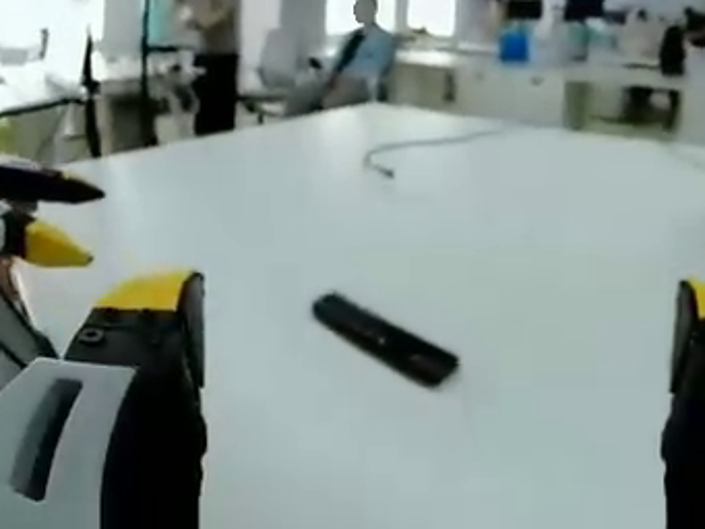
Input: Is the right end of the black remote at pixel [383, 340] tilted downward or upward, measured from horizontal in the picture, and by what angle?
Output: downward by 28°
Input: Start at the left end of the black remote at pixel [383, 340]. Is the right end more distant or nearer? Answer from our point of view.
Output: nearer
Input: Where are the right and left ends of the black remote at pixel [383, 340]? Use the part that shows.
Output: [452, 375] and [316, 301]
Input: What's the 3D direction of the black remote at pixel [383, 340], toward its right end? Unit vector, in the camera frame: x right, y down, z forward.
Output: [0.70, 0.36, -0.62]
